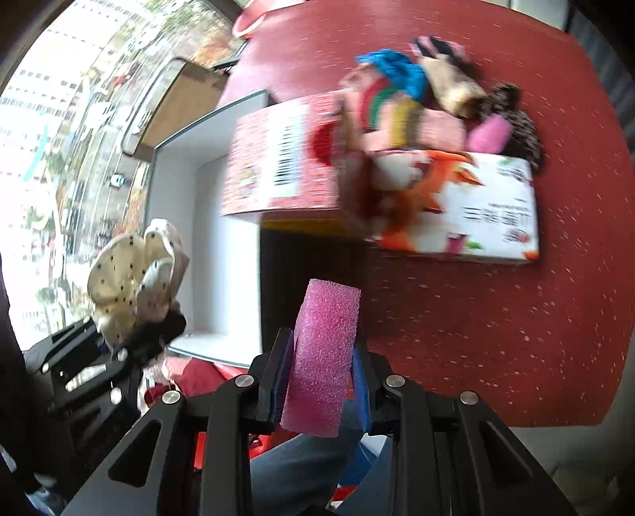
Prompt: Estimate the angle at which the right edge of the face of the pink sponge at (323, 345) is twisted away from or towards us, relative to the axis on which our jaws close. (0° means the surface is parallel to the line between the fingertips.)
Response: 0 deg.

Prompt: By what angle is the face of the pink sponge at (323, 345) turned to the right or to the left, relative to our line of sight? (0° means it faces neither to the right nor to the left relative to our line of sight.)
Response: To the right by 1 deg.

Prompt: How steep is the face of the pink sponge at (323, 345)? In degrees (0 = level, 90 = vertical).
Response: 29 deg.

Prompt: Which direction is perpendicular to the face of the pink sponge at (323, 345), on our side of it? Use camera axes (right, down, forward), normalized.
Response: [0.00, -0.41, -0.91]

